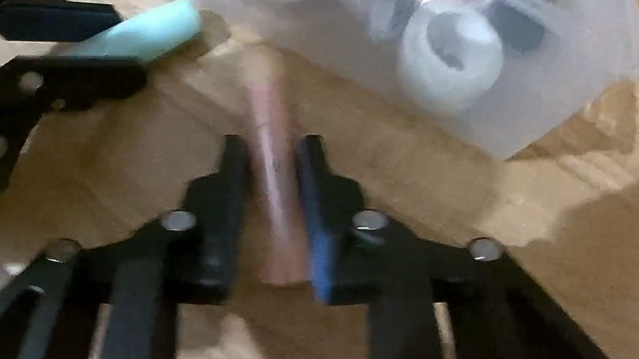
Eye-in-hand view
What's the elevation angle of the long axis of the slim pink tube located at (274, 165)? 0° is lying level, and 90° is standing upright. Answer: 1°
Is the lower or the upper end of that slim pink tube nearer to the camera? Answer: The lower end
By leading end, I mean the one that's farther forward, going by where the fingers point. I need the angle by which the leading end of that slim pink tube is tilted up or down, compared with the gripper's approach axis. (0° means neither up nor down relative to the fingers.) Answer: 39° up
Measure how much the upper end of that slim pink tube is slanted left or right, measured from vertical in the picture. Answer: 8° left
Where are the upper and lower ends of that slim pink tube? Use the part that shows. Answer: (256, 45) and (292, 284)
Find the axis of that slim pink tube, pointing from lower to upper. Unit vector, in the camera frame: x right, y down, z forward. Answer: [-0.19, -0.94, 0.28]
